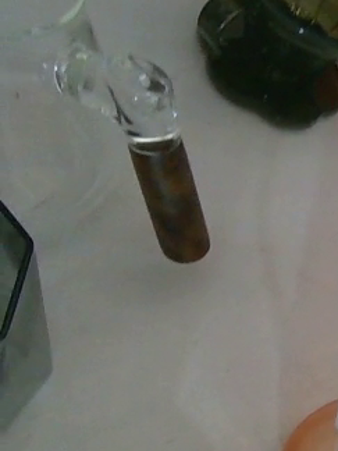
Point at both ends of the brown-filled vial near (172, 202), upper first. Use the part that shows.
(151, 139) and (192, 261)
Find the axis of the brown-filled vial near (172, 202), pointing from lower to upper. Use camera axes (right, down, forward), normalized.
(-0.22, -0.74, -0.64)
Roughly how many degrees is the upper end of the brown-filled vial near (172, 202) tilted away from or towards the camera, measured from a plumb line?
away by 14°
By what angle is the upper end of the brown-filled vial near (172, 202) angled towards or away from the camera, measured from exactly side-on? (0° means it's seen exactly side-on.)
towards by 38°
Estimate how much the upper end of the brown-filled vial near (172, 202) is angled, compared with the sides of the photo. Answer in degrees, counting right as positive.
-18
